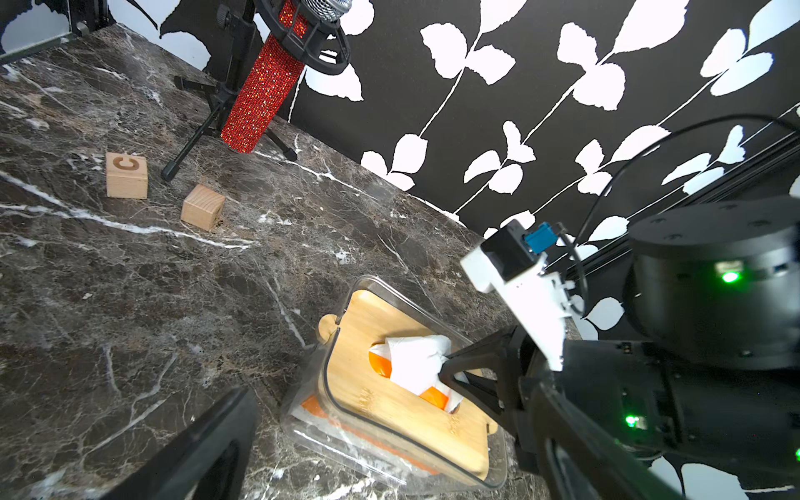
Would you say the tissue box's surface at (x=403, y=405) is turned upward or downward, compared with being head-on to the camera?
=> Up.
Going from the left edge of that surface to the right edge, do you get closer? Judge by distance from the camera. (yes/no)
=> No.
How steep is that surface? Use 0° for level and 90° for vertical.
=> 1°.
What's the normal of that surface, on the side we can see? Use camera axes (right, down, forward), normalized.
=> [0.56, -0.56, -0.61]
